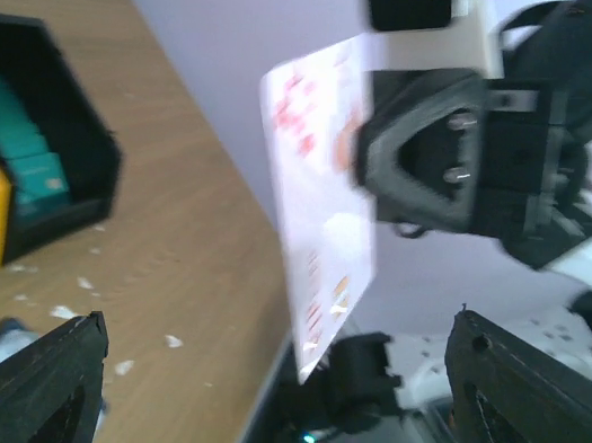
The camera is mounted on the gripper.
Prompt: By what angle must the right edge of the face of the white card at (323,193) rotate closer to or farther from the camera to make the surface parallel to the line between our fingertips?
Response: Turn it 57 degrees closer to the camera

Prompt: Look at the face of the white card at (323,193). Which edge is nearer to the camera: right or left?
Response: Left

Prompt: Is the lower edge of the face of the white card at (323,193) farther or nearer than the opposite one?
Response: Farther

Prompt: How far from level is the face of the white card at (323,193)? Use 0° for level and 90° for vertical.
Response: 35 degrees

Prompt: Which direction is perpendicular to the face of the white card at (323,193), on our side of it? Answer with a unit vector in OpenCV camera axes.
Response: (0.86, 0.16, -0.48)

